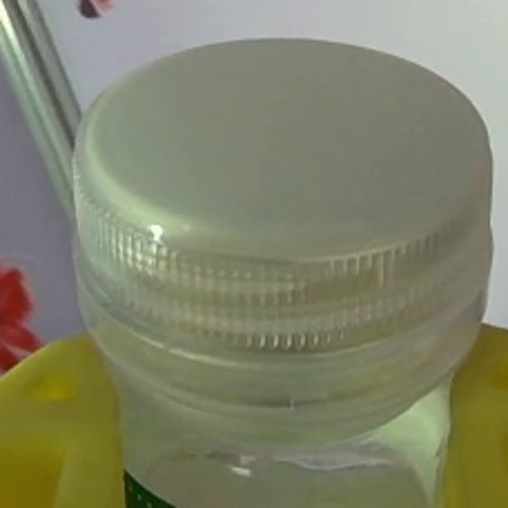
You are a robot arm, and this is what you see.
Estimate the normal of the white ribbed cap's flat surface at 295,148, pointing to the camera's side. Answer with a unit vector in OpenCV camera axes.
(-0.01, -0.77, -0.63)
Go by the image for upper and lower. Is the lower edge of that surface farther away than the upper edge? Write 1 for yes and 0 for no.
0
